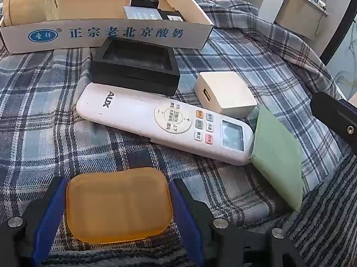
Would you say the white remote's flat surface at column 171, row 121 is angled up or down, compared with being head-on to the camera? Up
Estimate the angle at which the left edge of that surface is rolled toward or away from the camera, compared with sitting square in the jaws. 3° toward the camera
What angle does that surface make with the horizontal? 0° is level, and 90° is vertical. 1°
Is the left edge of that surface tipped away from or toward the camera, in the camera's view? Toward the camera
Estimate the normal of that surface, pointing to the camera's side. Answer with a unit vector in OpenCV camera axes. (0.30, -0.52, -0.80)
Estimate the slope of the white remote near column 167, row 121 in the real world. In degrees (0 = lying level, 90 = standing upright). 0°
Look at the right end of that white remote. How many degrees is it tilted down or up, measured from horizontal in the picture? 18° down
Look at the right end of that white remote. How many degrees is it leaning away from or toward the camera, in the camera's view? 6° away from the camera
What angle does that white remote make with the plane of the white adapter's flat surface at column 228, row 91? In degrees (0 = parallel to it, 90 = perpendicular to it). 0°
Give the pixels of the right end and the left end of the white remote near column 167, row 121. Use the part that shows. column 252, row 150 and column 79, row 94
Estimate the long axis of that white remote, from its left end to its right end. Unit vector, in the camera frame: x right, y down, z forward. (0.94, 0.30, 0.16)
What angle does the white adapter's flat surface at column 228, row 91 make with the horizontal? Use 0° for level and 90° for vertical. 1°
